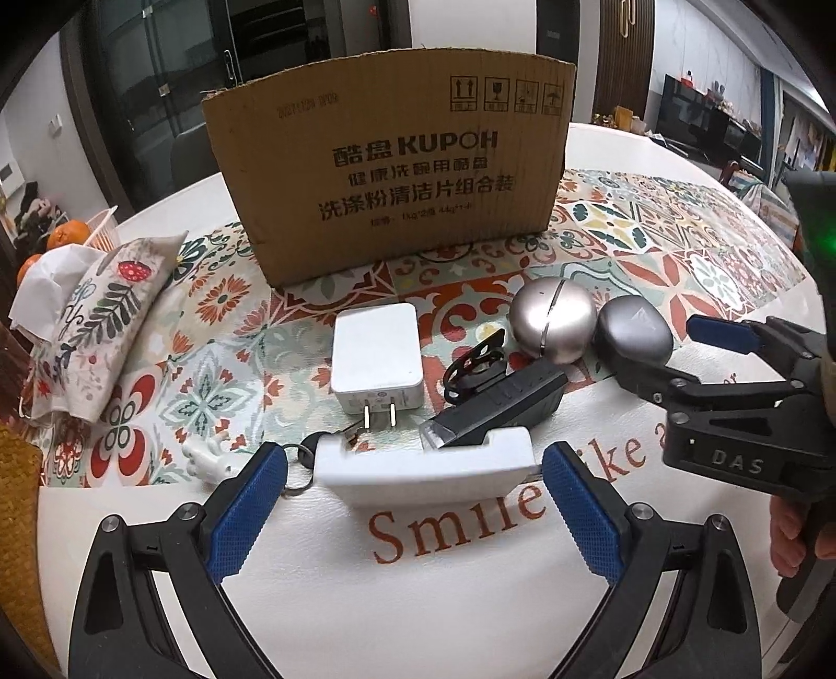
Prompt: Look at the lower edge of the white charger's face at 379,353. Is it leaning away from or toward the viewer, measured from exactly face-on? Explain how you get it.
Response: Normal (right, down, forward): (-0.05, -0.62, -0.78)
Result: Toward the viewer.

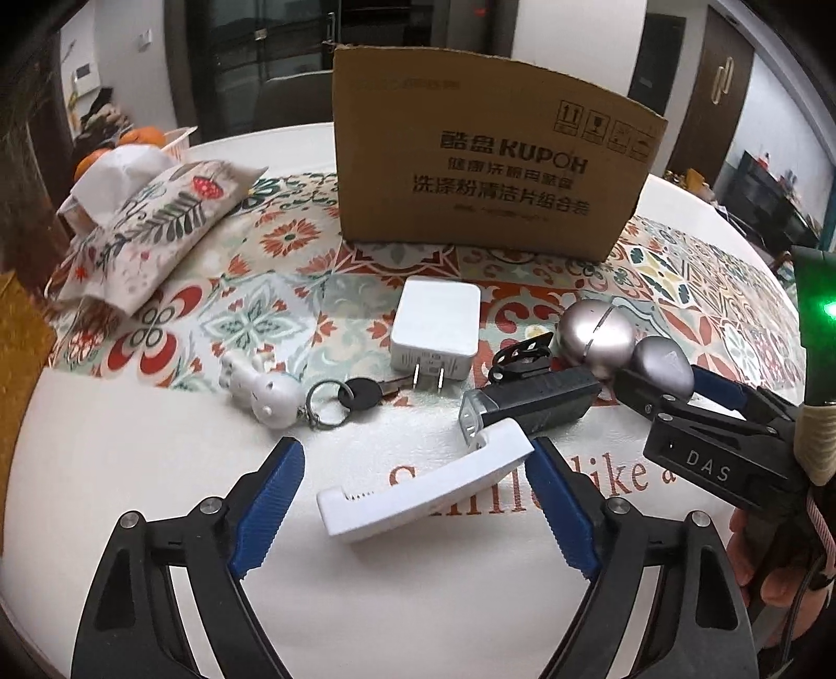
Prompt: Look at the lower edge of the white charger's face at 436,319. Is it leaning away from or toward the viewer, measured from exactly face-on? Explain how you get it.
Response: Normal (right, down, forward): (0.06, -0.61, -0.79)
Result: Toward the viewer.

